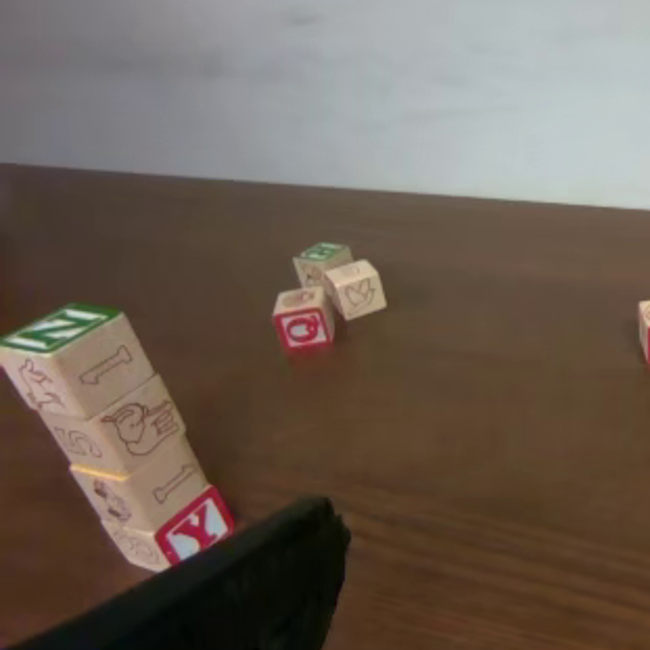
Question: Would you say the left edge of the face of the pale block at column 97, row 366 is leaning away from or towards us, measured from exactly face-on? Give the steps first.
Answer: Normal (right, down, forward): x=0.71, y=0.14, z=-0.69
Result: Towards us

